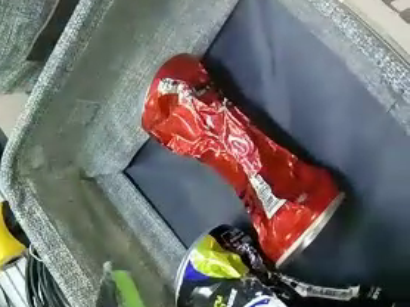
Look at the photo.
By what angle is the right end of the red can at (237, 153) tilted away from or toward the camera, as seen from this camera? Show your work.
Ends: right (319, 232); left (151, 78)
Axis, left to right (right, down, forward): [0.69, 0.62, -0.37]
Result: 20 deg toward the camera
